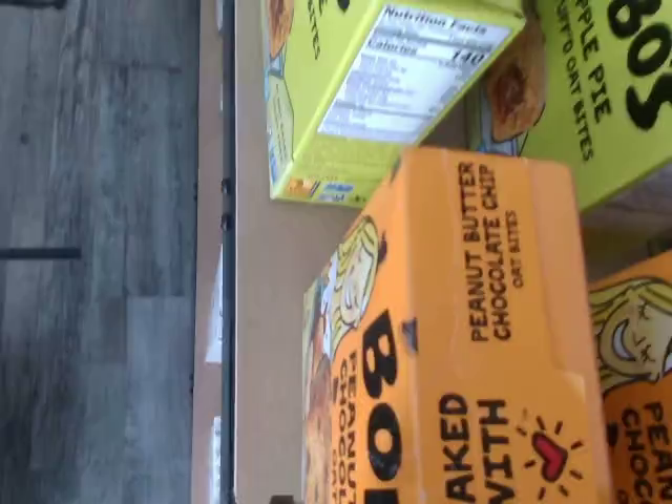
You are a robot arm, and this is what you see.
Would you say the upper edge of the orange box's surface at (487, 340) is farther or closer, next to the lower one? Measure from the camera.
farther
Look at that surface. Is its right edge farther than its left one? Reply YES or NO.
YES
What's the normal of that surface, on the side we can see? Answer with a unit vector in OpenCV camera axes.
[0.19, -0.32, -0.93]
